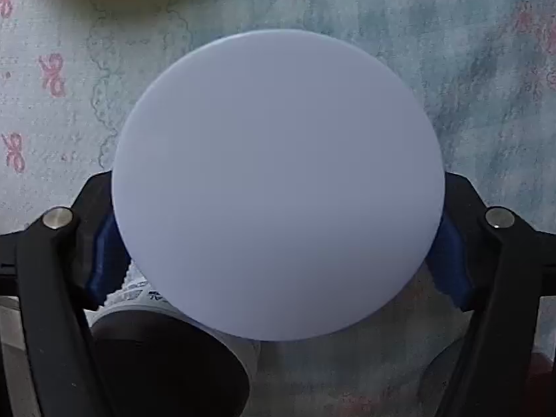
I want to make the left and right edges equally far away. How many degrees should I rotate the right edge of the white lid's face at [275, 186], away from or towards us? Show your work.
Normal (right, down, forward): x=-0.02, y=0.22, z=-0.98
Result: turn it 1° away from us

